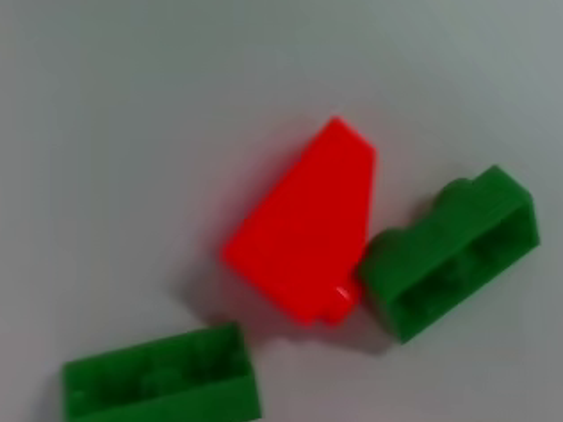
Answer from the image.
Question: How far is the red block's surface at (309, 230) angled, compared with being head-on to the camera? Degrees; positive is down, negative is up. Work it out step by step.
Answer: Normal (right, down, forward): (0.12, -0.08, -0.99)
Result: -3

